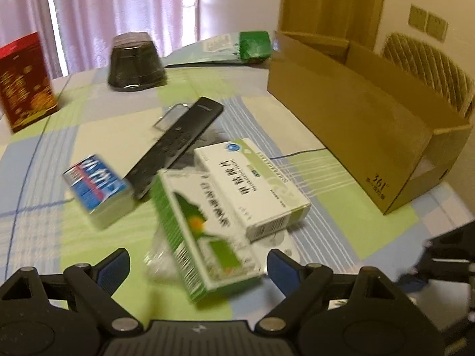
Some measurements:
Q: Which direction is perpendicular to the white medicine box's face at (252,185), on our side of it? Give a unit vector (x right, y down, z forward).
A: [0.11, -0.75, -0.65]
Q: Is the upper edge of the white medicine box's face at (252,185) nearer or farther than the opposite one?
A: farther
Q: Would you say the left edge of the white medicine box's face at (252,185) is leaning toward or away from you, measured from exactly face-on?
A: toward
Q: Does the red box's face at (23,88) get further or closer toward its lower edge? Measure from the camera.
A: further
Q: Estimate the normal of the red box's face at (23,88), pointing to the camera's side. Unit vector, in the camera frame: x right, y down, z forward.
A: [0.74, 0.53, -0.41]
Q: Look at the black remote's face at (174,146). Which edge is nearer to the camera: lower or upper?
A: lower
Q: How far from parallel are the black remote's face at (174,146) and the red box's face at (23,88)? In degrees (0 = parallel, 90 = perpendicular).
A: 84 deg
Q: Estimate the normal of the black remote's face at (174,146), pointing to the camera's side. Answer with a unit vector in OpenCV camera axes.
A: [-0.03, -0.45, -0.89]
